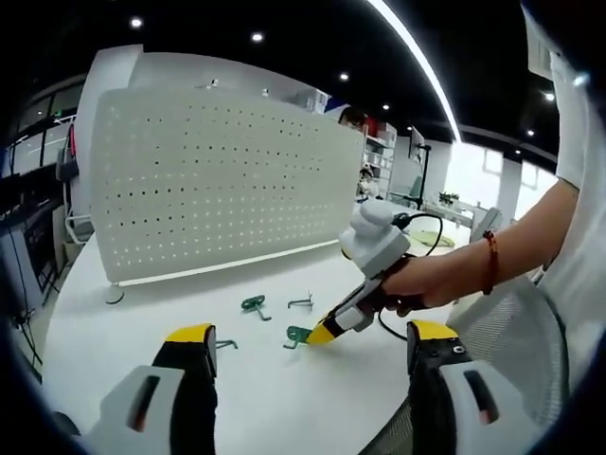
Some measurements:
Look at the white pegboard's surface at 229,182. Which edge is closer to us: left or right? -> left
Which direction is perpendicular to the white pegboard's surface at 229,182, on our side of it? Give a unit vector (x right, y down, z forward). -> (0.63, 0.31, -0.71)
